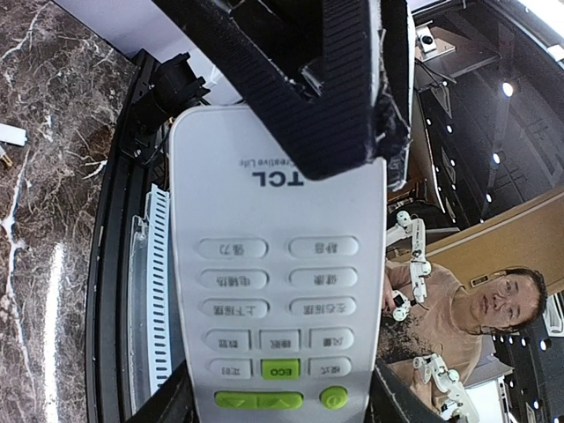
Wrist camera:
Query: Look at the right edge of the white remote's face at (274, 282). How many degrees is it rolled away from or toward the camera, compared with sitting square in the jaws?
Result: 0 deg.
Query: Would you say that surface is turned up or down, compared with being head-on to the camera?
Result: Down.
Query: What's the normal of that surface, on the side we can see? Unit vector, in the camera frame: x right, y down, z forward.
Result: [0.01, 0.09, -1.00]
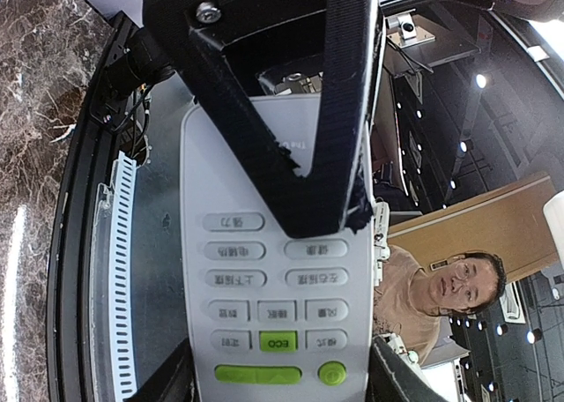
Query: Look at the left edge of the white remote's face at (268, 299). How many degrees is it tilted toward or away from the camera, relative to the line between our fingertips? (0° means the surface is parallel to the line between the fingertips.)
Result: Toward by 1 deg.
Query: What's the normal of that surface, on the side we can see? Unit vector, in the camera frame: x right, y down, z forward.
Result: [0.02, -0.01, -1.00]
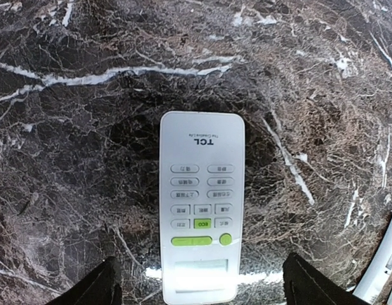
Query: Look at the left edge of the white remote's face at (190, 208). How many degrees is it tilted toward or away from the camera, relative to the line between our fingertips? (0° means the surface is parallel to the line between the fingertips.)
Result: Toward by 10 deg.
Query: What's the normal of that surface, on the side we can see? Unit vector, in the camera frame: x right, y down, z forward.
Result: [0.15, -0.02, -0.99]
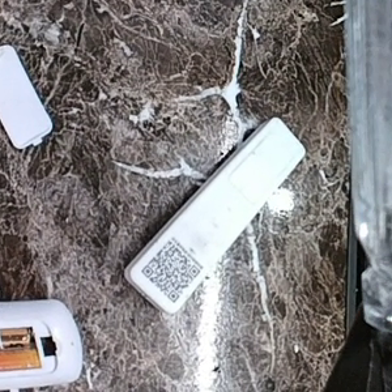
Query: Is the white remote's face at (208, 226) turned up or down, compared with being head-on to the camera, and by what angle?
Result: Up by 7 deg.
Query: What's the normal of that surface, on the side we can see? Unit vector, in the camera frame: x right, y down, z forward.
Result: [0.34, -0.16, -0.93]
